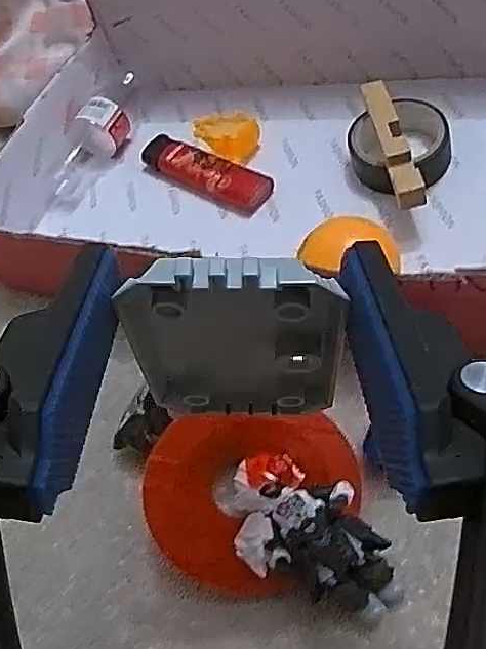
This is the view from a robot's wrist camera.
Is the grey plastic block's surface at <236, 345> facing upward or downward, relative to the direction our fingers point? Downward.
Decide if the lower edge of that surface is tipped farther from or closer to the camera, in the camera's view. Farther from the camera.
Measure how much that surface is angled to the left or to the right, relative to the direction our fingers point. 6 deg to the left.
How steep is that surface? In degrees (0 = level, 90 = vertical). 77 deg.
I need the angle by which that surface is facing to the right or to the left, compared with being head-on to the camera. 9 deg to the left.
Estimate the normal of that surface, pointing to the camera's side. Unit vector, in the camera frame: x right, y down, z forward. [-0.09, 0.70, -0.70]
